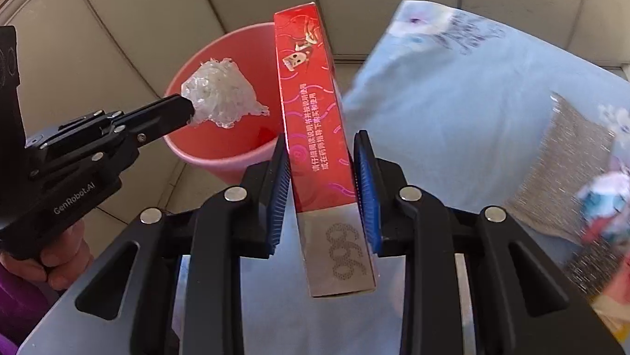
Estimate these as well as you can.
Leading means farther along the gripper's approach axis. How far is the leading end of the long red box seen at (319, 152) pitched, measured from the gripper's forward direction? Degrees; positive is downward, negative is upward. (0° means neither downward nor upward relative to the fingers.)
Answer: -44
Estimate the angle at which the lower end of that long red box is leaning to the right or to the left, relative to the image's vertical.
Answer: Right by 9 degrees.
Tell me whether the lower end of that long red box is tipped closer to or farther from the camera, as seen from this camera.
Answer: Closer.
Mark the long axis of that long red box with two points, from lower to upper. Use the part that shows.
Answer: (343, 297) and (297, 4)
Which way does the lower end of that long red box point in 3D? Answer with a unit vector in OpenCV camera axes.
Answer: x=0.14, y=0.98, z=-0.16
